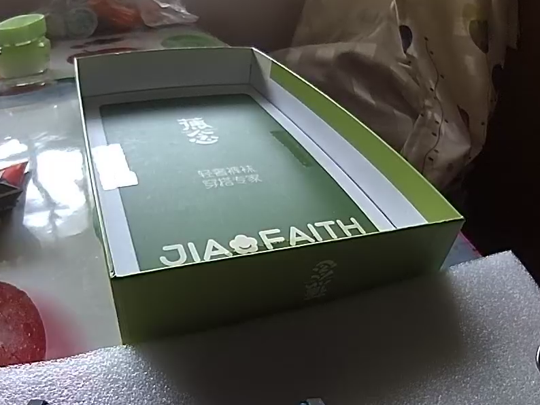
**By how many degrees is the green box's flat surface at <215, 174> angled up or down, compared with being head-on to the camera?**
up by 58°

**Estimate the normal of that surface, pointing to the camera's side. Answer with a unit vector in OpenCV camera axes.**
(0.14, -0.81, -0.57)

